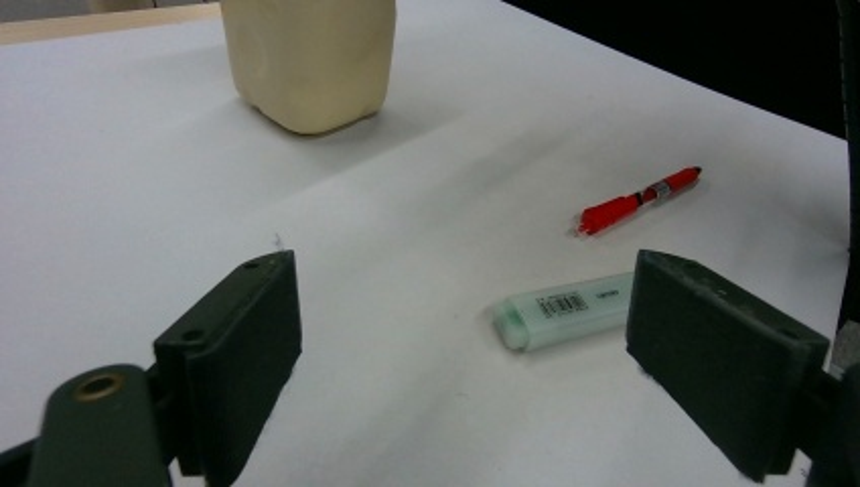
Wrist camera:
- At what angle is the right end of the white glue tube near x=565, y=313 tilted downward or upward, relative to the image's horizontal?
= up by 16 degrees
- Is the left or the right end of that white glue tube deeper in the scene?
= right
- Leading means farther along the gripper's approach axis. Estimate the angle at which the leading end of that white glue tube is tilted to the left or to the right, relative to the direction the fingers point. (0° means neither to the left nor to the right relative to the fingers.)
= right by 68 degrees
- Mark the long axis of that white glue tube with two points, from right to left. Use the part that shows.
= x=639, y=292 and x=497, y=332
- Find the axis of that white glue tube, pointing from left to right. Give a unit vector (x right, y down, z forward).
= [0.93, -0.18, 0.33]
